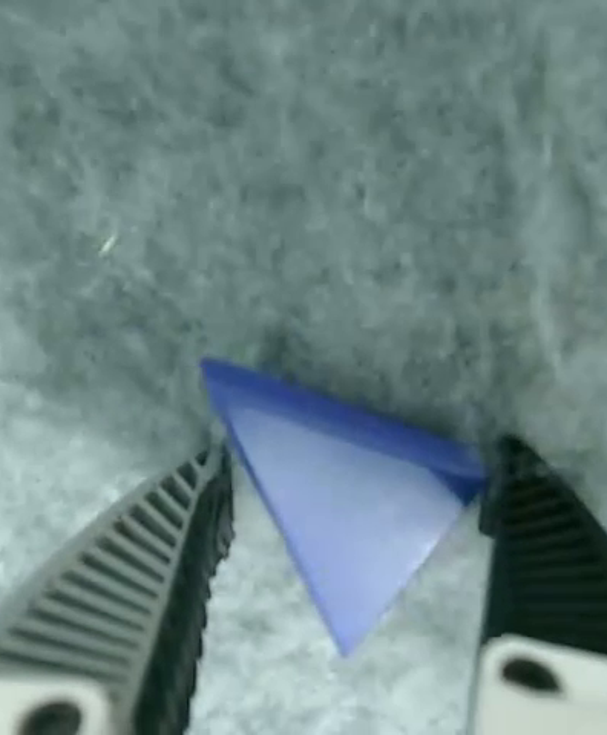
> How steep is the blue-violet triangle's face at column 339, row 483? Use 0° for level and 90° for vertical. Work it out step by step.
Normal (right, down, forward): (-0.02, 0.39, -0.92)
Up: (0.04, 0.46, -0.89)
Result: 6 degrees
